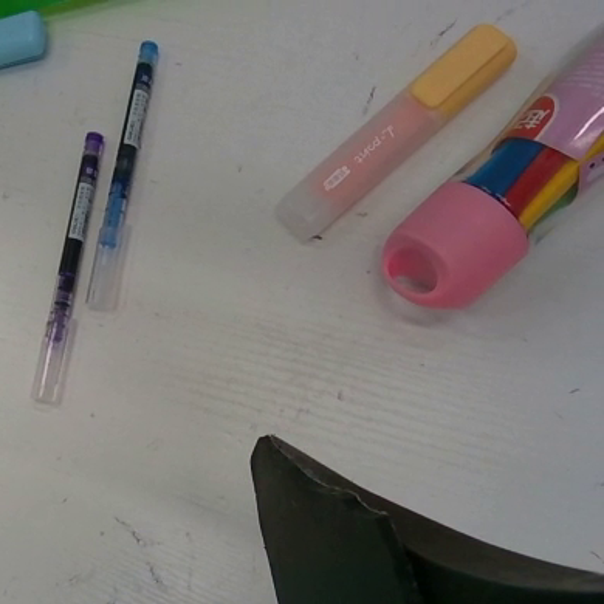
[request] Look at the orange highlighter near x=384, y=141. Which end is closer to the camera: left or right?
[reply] Left
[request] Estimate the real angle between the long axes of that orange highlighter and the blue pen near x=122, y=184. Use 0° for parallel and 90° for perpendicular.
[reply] 40°
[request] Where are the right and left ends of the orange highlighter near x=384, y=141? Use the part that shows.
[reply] x=506, y=34 and x=286, y=227
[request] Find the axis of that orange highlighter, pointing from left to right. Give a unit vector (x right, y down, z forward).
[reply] x=0.75, y=-0.65, z=0.11
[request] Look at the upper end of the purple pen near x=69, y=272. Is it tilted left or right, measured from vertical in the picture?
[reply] Right
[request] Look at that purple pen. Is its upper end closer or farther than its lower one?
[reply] Farther
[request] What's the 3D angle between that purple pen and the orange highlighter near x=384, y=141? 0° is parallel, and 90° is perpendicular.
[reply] 40°
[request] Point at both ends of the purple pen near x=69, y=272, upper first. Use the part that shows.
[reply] x=95, y=133 and x=44, y=404
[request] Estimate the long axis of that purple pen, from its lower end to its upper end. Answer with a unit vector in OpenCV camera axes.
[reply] x=0.14, y=-0.97, z=0.21
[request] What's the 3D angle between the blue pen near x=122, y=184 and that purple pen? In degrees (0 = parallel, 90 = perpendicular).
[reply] 1°
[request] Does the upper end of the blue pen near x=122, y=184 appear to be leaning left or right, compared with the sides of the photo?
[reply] Right
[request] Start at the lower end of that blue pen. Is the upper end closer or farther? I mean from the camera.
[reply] Farther
